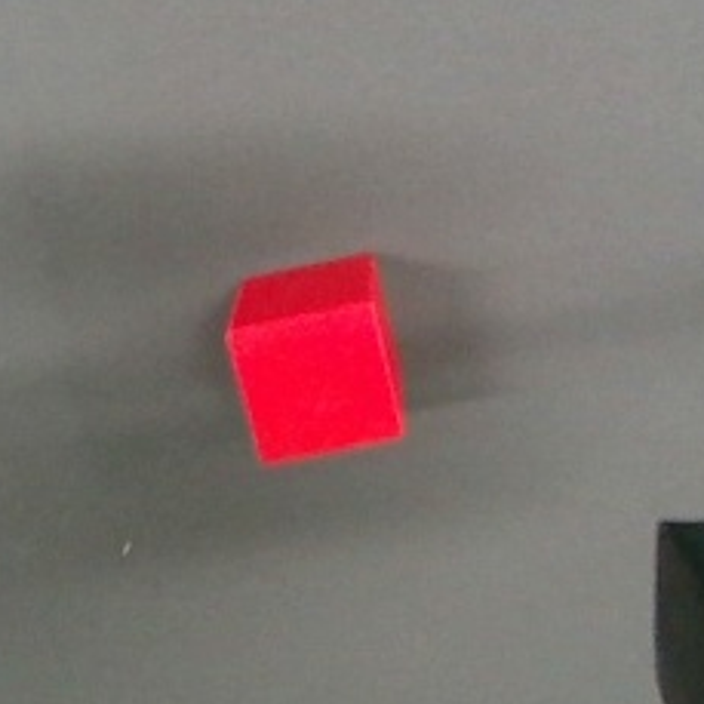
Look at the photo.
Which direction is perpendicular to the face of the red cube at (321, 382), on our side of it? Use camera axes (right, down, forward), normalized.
(0.00, 0.40, -0.92)

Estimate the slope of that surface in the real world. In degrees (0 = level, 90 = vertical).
1°

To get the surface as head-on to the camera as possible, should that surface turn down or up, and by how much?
Turn it up by 25°

